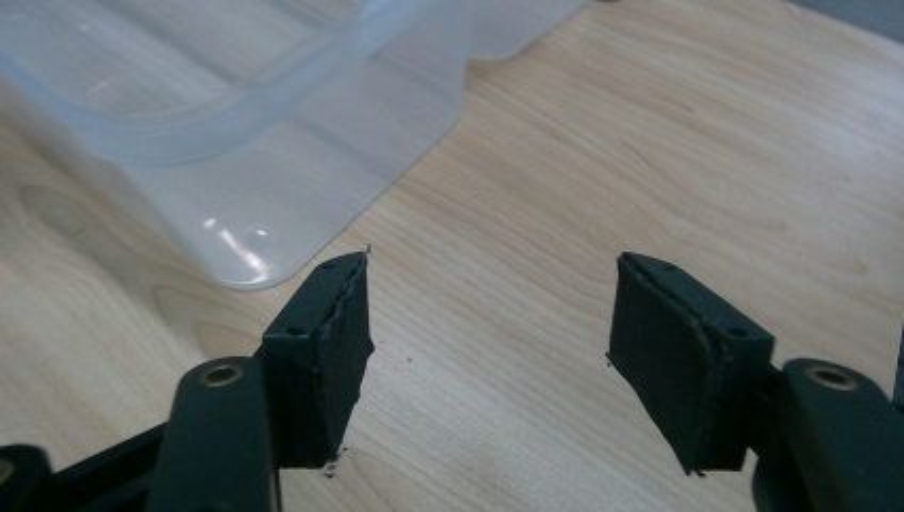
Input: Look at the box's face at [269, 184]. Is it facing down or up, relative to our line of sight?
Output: up
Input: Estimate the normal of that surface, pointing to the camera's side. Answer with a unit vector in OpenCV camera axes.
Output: x=0.07, y=-0.52, z=-0.85
